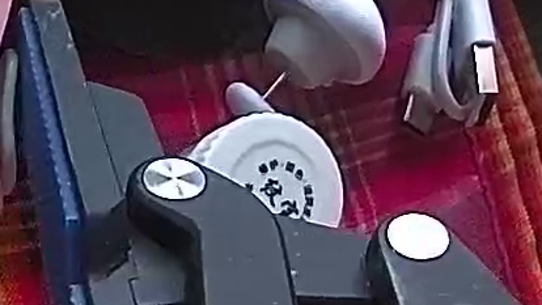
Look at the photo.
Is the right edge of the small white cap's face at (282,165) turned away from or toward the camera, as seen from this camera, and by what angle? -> 33 deg away.
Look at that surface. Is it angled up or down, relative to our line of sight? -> Up.
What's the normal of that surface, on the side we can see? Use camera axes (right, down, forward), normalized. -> [0.52, -0.24, -0.82]
